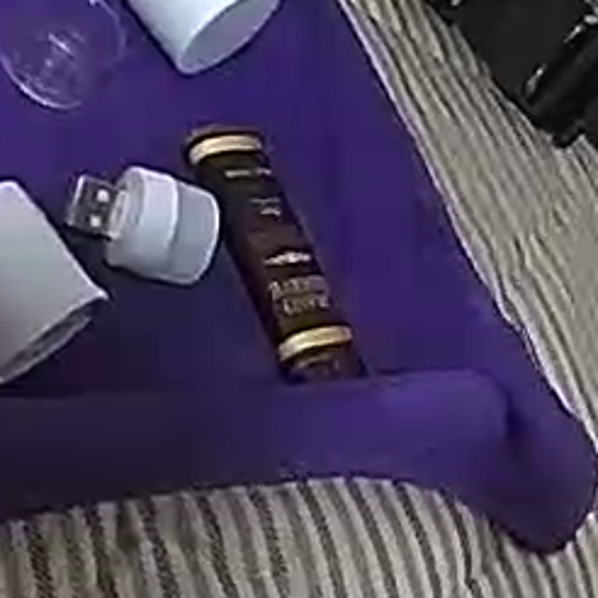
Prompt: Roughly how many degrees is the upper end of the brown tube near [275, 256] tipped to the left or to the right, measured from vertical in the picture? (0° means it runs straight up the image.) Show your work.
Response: Ends: upper [212, 126]; lower [335, 388]
Result: 25 degrees left

